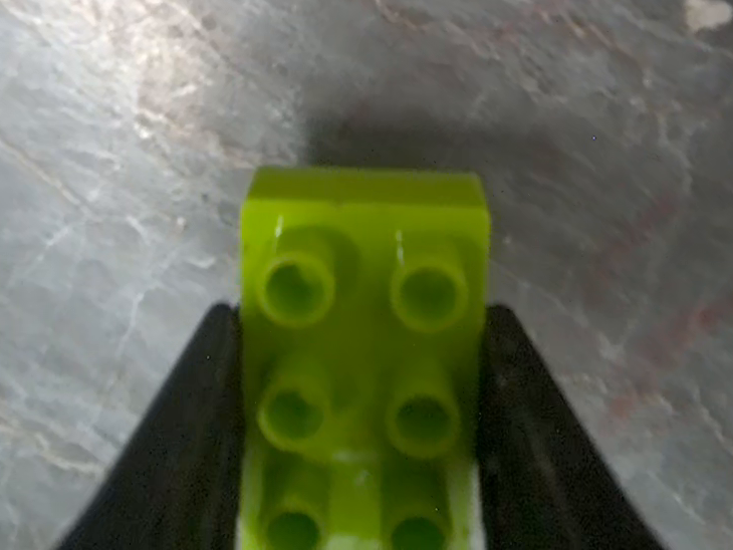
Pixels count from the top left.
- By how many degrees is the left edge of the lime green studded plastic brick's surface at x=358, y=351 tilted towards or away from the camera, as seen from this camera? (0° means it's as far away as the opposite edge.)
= 1 degree away from the camera
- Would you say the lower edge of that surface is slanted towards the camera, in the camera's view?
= No
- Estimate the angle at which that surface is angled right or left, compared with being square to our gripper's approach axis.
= 0 degrees
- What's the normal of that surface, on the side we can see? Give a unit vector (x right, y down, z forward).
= x=-0.01, y=0.46, z=-0.89
